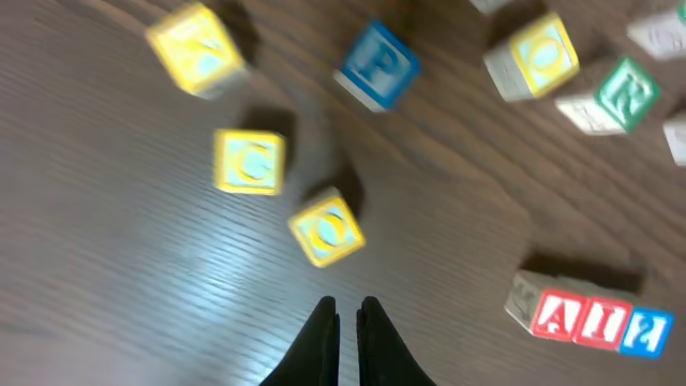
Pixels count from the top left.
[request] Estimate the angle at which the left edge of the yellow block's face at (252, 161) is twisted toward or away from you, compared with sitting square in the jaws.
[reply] 5 deg toward me
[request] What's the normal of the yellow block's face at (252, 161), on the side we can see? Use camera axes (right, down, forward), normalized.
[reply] [0.08, 0.20, -0.98]
